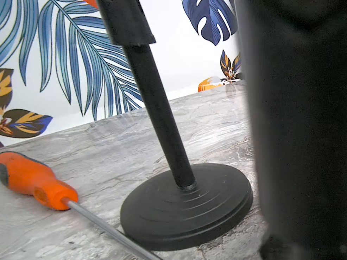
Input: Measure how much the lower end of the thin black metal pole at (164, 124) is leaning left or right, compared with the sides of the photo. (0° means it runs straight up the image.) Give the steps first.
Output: Ends: lower (187, 188); upper (135, 45)
Result: 20° right.
